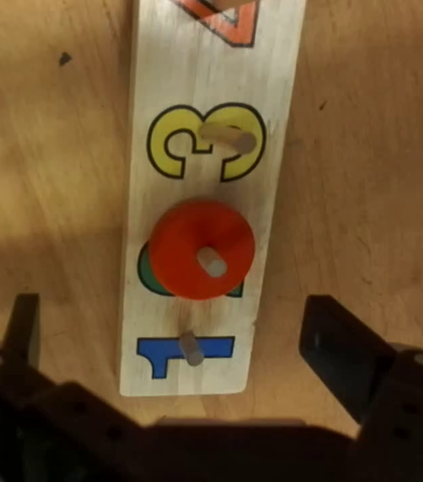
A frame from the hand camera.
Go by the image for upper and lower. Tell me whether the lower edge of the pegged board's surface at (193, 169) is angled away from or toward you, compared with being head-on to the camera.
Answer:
Away from me
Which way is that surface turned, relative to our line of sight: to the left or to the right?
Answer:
To the right
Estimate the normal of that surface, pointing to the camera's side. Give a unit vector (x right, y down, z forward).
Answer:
(0.29, 0.33, -0.90)
